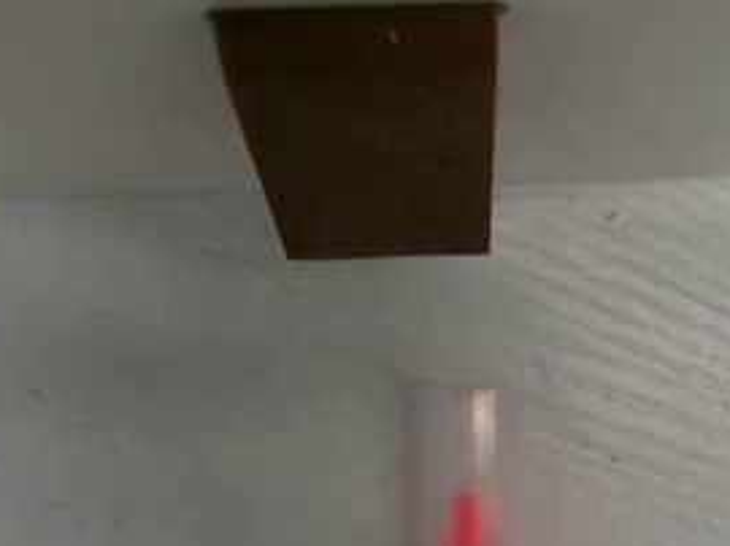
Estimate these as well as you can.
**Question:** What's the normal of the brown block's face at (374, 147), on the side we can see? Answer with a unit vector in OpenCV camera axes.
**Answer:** (0.00, 0.90, -0.44)

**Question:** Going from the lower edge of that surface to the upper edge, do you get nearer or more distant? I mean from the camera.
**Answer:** nearer

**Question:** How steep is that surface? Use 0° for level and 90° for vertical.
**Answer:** 70 degrees

